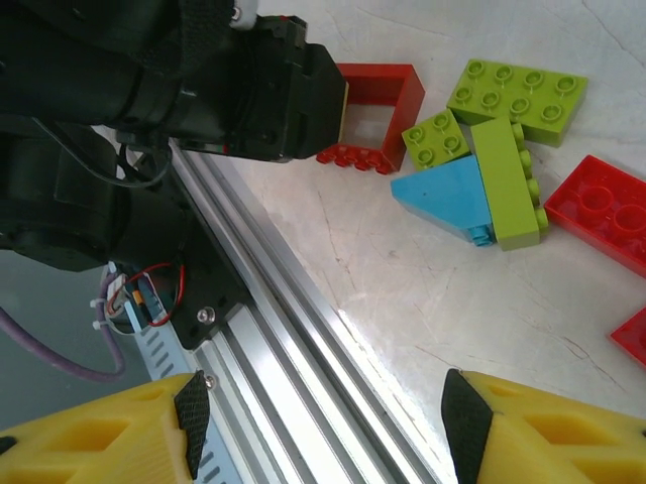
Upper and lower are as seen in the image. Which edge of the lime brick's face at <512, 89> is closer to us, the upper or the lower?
lower

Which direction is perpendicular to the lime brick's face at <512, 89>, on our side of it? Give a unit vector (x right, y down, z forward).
[-0.47, -0.22, -0.86]

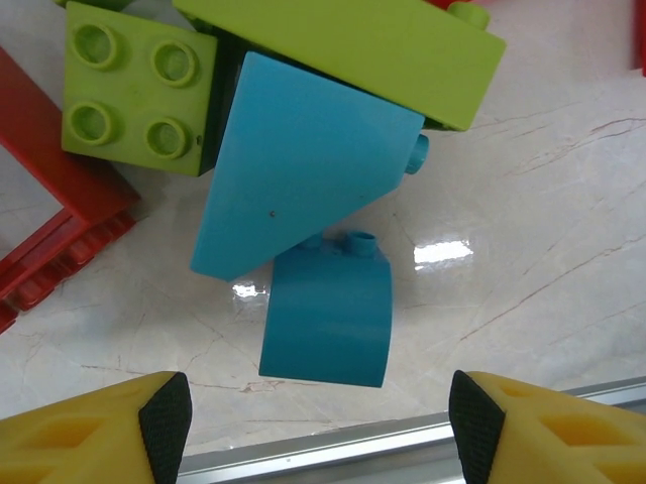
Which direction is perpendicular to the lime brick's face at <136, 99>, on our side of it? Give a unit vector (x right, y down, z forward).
[0.04, 0.26, -0.96]

